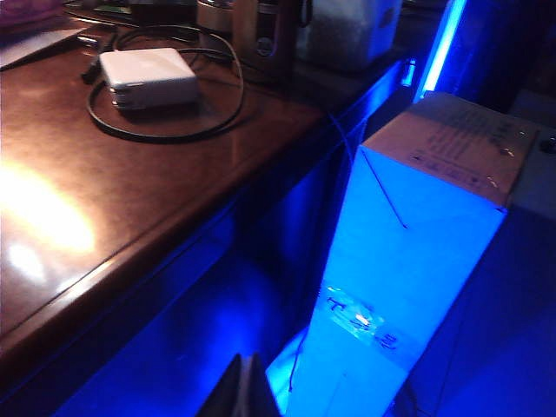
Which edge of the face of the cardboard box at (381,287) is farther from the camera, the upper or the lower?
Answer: Lower.
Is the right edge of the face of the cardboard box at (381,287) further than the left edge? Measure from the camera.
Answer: No.
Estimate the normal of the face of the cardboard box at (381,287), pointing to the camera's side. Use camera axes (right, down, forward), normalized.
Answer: (-0.60, 0.45, -0.66)
